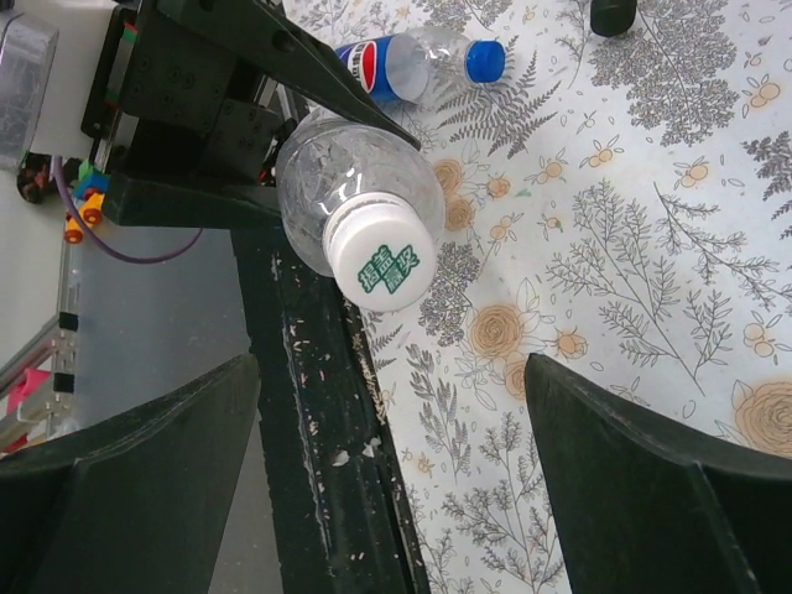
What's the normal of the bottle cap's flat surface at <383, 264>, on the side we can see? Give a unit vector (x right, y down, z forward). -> (0.13, 0.39, -0.91)
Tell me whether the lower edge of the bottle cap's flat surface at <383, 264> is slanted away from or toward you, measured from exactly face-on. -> Away.
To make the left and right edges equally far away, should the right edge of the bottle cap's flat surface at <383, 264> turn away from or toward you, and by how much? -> Turn it 6° toward me.
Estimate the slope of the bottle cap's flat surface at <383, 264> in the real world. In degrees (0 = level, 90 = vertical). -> 58°.
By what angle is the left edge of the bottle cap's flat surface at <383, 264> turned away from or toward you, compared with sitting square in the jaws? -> 8° toward.
